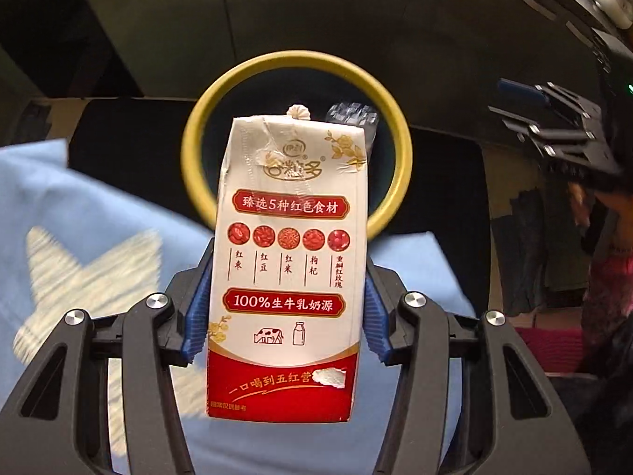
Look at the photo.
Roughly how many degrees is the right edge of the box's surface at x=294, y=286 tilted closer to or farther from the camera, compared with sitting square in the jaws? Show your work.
Normal (right, down, forward): (0.14, -0.11, -0.98)
Line between the fingertips: (0.99, -0.01, 0.14)
Result: 0 degrees

